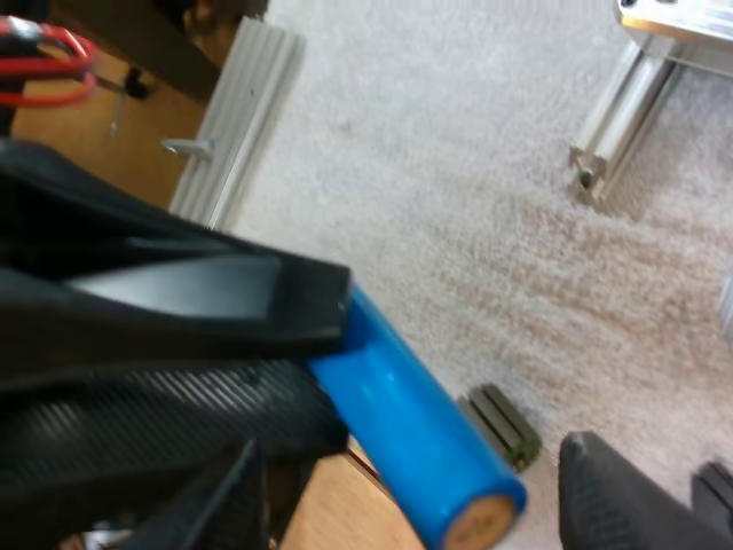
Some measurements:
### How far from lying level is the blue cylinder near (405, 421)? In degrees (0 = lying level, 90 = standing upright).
6°.

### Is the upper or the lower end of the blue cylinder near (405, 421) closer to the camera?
Lower.

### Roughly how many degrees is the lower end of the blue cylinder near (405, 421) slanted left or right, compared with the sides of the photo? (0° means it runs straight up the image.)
32° right.

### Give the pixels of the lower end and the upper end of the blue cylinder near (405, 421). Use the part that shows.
(484, 548) and (332, 304)

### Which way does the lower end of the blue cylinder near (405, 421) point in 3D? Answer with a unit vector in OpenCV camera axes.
(0.42, 0.59, -0.69)

